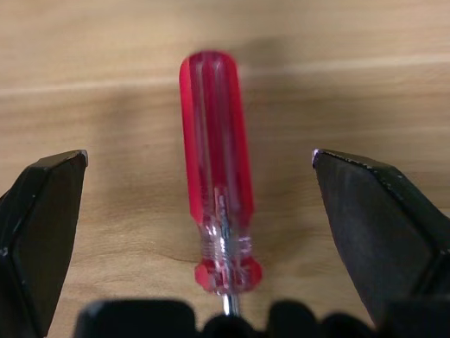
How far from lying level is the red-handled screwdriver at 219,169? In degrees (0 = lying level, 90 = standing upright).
1 degree.
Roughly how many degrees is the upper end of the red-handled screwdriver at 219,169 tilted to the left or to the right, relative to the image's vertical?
5 degrees to the left.
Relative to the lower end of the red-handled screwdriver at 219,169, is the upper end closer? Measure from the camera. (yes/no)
No.
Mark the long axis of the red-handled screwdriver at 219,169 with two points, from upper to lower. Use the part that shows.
209,50 and 229,297
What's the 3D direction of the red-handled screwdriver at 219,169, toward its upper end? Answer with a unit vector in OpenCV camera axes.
x=-0.08, y=-0.99, z=0.13
